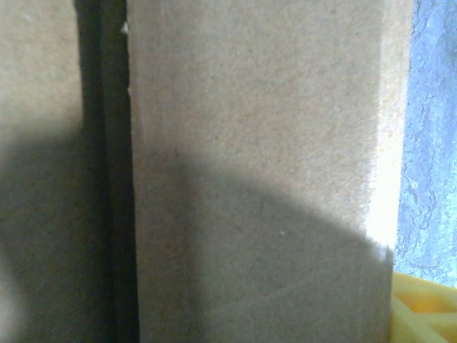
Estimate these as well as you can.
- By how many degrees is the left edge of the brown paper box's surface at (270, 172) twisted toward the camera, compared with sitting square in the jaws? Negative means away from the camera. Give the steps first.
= Normal (right, down, forward): x=0.06, y=0.16, z=-0.99
Line between the fingertips: x=1.00, y=0.00, z=-0.03
Result: 5
